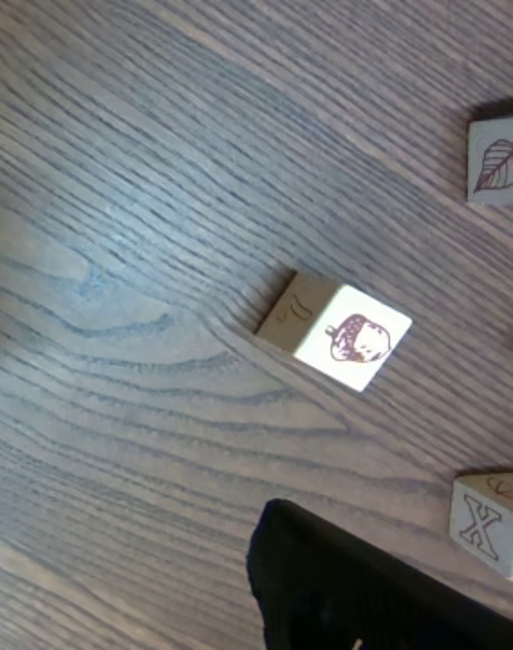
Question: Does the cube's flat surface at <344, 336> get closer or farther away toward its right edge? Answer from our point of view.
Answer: farther away

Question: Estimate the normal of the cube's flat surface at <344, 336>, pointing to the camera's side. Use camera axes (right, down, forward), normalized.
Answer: [0.40, 0.24, -0.88]

